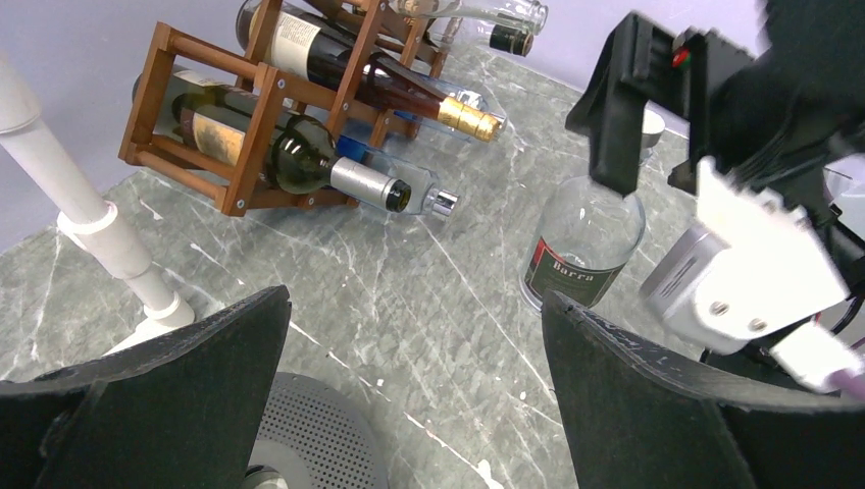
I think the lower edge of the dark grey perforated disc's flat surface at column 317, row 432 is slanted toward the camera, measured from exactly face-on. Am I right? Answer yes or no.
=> yes
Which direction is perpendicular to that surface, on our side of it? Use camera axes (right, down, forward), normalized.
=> (0.04, -0.59, -0.81)
